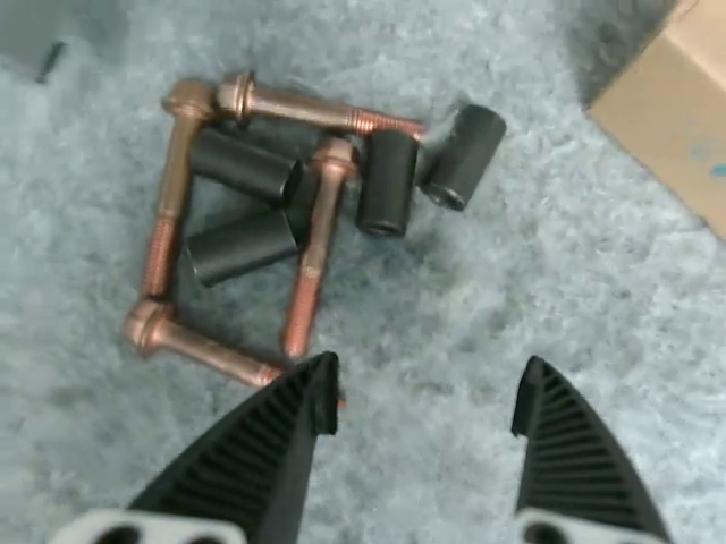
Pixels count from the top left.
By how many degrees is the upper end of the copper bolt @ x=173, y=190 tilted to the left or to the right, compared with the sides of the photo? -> right by 10 deg
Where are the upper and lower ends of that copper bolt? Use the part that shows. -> x=193, y=78 and x=153, y=297
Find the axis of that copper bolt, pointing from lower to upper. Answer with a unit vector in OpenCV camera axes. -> [0.16, -0.99, 0.06]
